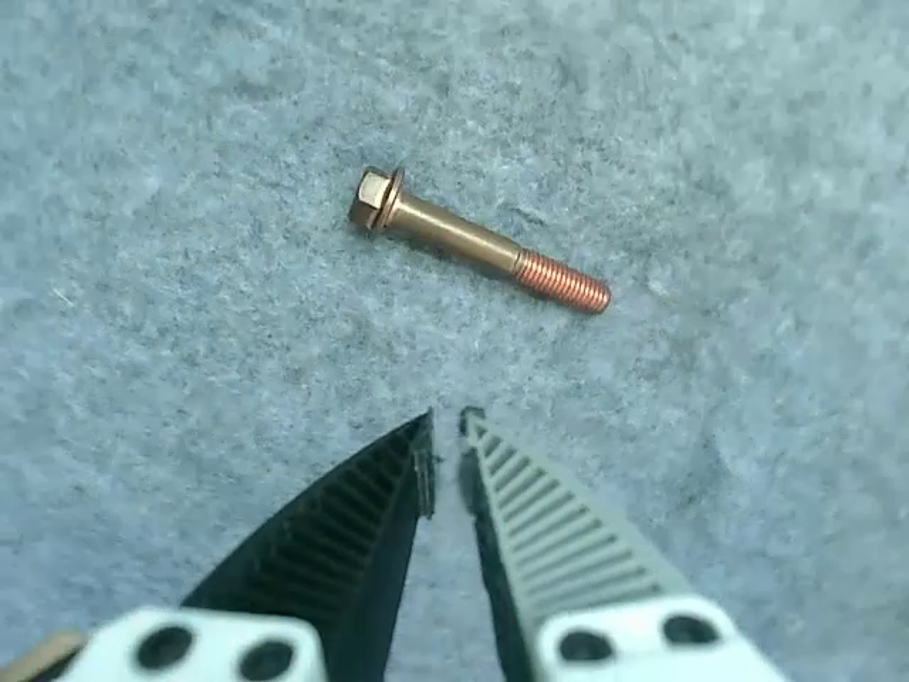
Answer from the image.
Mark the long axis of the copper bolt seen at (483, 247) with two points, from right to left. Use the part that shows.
(608, 303) and (356, 191)
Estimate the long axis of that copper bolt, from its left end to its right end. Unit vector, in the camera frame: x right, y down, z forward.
x=0.90, y=0.36, z=0.25
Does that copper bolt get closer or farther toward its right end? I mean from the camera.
farther
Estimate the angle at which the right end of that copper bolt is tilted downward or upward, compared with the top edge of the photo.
downward by 24°
